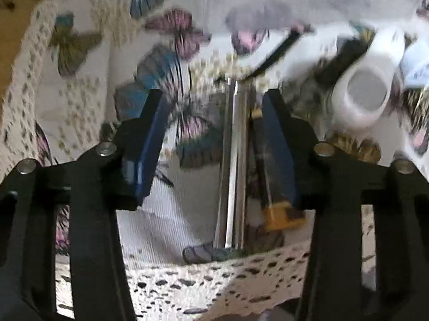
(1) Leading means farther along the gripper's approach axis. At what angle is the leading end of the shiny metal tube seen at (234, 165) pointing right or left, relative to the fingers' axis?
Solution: right by 6 deg
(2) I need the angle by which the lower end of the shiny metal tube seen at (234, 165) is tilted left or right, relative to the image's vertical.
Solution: left by 4 deg
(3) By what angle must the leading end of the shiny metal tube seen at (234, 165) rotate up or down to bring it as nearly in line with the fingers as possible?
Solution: turn it down by 26 deg
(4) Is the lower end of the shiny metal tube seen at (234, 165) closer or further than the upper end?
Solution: closer
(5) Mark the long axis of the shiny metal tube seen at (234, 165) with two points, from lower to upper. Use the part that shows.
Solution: (228, 249) and (239, 79)
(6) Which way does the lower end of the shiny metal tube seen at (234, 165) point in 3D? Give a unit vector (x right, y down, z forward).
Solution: x=-0.09, y=0.93, z=-0.35
